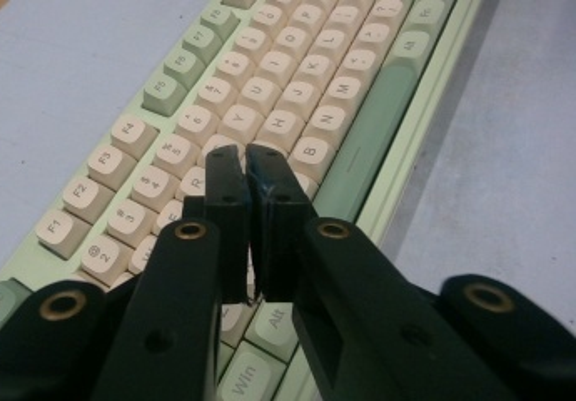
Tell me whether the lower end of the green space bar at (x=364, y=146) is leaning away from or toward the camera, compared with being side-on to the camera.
Toward the camera
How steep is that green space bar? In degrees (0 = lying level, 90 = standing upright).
0°
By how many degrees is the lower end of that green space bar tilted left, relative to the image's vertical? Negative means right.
26
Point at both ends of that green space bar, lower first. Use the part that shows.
(x=329, y=219) and (x=403, y=65)
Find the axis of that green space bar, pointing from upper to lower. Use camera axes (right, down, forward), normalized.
(-0.43, 0.81, -0.39)
